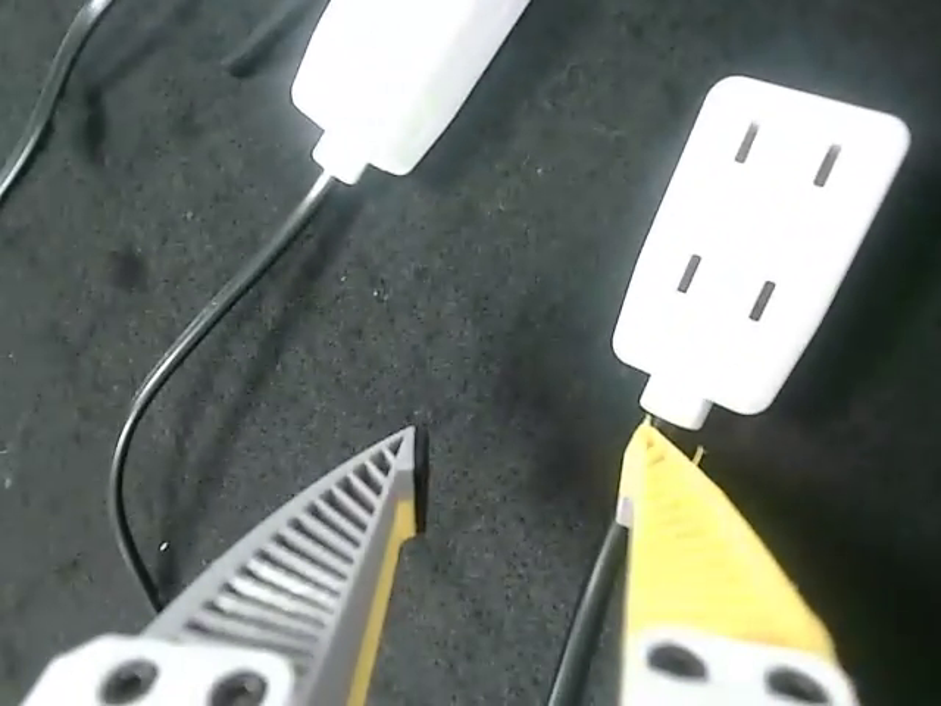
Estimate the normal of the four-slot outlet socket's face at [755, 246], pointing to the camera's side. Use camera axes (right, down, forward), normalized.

[-0.38, 0.09, -0.92]

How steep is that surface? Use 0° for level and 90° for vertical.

4°.

